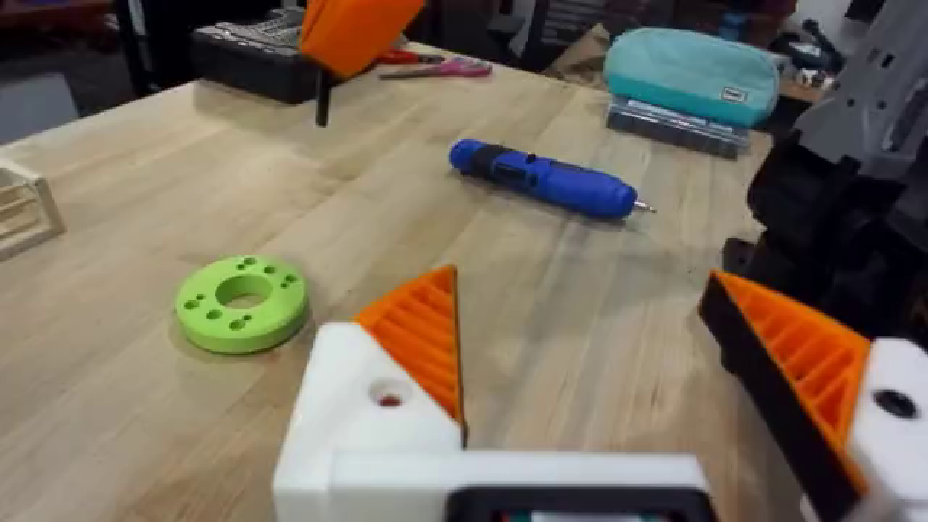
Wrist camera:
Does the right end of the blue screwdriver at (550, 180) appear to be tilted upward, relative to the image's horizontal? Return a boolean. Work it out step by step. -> Ends: right (653, 211); left (450, 150)
Result: false
